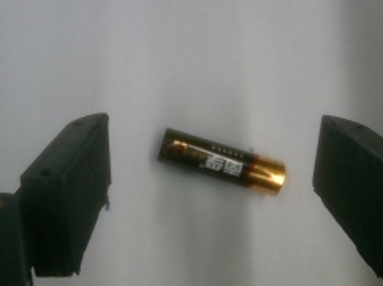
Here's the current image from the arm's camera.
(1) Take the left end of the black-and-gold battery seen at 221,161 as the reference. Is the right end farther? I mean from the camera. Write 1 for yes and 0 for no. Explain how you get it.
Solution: Ends: right 285,181; left 161,143
Axis, left to right (right, down, forward): x=0.95, y=0.29, z=0.13
Result: 1
